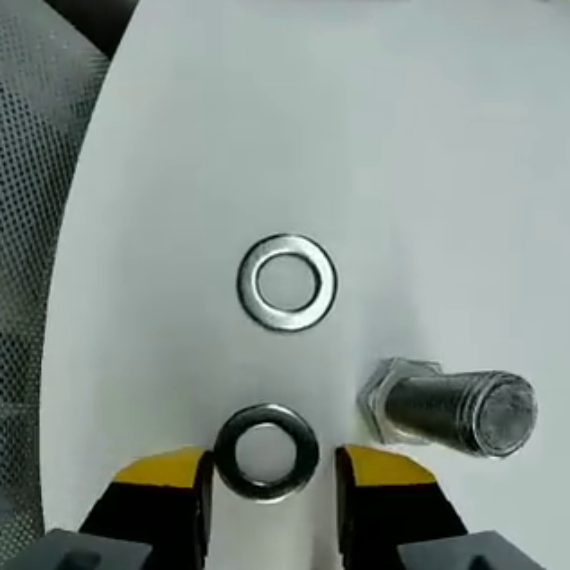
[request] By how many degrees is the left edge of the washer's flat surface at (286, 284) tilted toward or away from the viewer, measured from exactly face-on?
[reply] 2 degrees toward
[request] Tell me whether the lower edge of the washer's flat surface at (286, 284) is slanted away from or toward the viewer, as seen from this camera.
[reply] Toward
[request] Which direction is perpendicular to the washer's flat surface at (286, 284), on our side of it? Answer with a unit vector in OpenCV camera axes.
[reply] x=0.03, y=-0.25, z=-0.97
